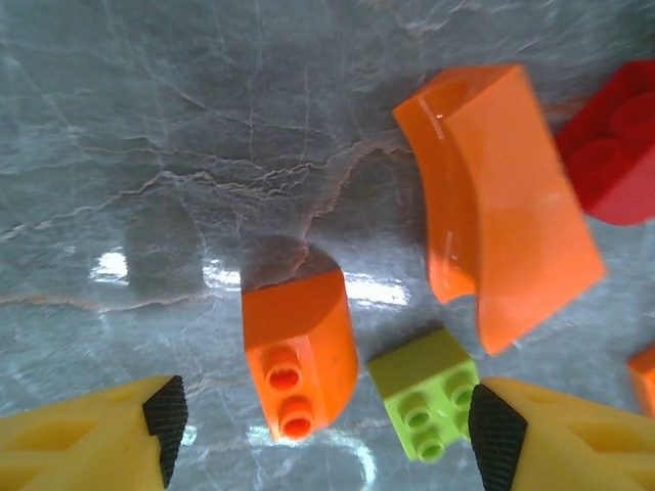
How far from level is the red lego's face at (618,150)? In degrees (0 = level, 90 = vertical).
90 deg.
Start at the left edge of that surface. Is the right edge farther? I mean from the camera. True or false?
False.
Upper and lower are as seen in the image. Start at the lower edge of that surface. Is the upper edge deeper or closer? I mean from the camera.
Deeper.
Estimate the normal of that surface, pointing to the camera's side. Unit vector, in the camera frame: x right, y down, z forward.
x=-0.72, y=-0.57, z=-0.40
